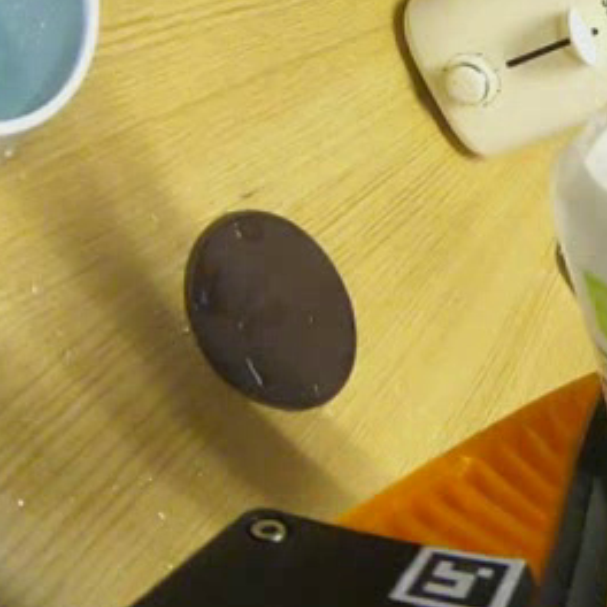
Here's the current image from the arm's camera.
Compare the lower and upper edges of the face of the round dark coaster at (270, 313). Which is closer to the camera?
the lower edge
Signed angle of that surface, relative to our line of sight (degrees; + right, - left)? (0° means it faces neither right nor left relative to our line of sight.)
32
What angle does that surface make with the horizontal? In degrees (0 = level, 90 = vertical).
1 degree
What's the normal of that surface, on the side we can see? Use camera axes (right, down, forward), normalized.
[0.56, -0.22, -0.80]
